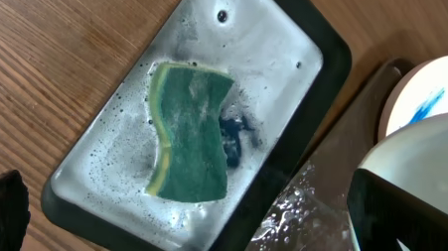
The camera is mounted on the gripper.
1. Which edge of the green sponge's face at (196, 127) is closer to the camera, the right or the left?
the left edge
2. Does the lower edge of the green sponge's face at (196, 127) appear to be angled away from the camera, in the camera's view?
yes
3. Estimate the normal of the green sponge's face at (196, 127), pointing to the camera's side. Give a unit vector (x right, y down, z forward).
(0.43, 0.23, -0.87)
